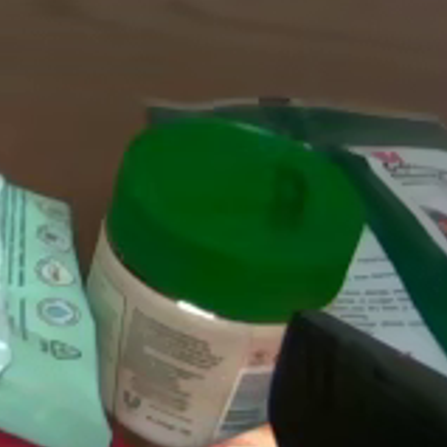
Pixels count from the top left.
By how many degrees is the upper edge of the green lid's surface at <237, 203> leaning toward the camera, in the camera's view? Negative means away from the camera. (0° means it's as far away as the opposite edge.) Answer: -48
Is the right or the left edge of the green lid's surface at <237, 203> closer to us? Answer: the left edge
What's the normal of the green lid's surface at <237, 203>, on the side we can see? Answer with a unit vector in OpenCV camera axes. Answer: [0.21, -0.71, -0.67]
